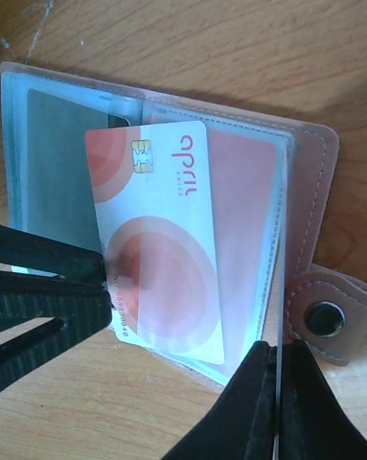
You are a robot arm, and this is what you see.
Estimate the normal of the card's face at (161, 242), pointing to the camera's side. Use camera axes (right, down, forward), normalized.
[-0.61, 0.19, -0.77]
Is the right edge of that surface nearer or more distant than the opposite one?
Nearer.
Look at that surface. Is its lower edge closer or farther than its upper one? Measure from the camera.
Farther.
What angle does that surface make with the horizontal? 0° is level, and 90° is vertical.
3 degrees.
